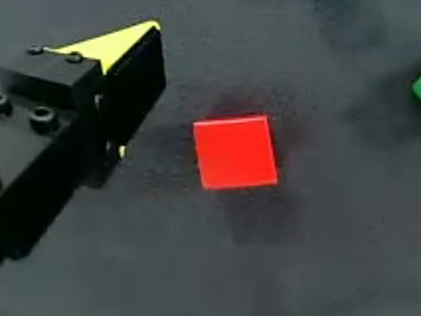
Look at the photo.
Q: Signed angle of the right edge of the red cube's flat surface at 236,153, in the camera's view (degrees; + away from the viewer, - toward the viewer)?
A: -4
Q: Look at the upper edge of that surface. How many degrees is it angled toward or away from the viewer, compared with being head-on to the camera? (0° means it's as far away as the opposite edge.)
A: 7 deg toward.
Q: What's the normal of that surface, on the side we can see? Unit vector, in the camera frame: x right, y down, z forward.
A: x=-0.13, y=0.14, z=-0.98
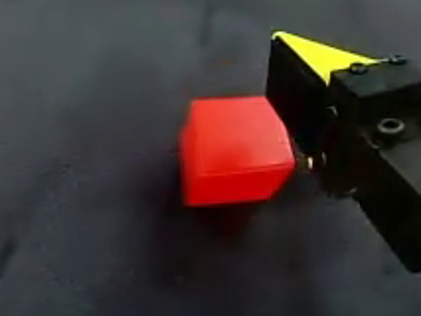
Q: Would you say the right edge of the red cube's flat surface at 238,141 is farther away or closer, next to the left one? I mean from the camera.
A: Farther away.
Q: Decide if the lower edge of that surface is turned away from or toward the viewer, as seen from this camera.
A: Toward.
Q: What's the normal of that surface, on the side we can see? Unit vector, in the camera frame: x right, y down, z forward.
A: x=0.13, y=-0.45, z=-0.88
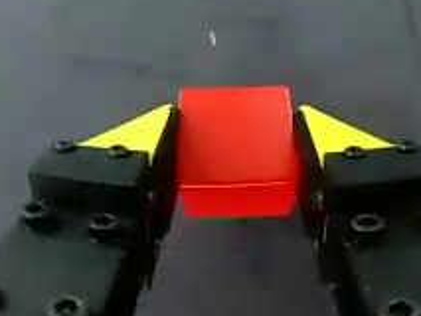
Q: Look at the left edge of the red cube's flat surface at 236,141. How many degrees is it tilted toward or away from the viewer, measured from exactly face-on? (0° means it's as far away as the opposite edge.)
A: 4 deg away.
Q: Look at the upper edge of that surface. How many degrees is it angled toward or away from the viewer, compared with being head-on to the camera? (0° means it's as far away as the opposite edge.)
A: 30 deg away.
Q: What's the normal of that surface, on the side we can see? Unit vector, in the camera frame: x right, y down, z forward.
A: x=-0.11, y=-0.47, z=-0.88
